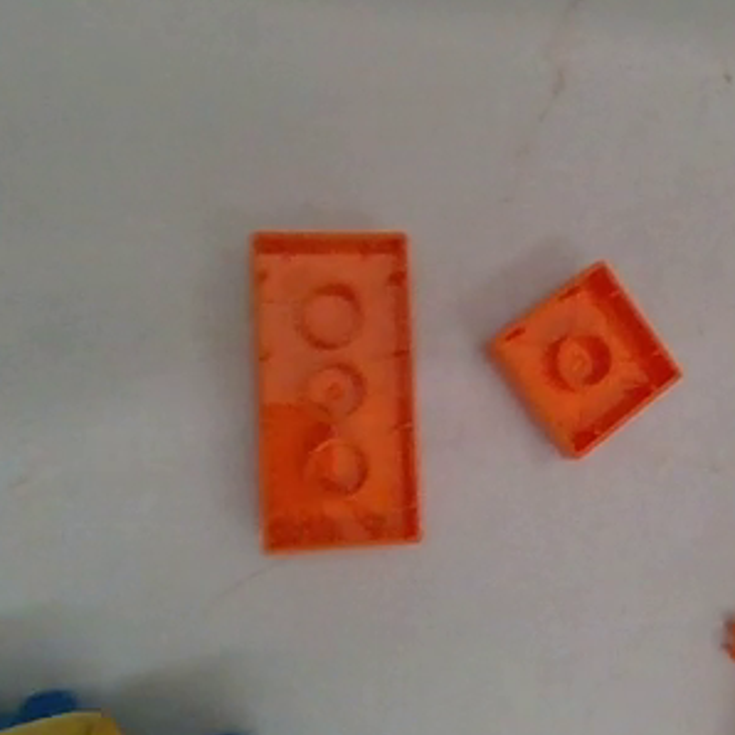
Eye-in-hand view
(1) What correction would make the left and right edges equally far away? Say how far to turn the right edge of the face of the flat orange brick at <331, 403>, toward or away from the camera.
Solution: turn it 7 deg toward the camera
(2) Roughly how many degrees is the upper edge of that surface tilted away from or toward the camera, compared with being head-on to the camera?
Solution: 6 deg away from the camera
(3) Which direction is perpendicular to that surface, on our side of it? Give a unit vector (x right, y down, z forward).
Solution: (0.15, -0.14, -0.98)
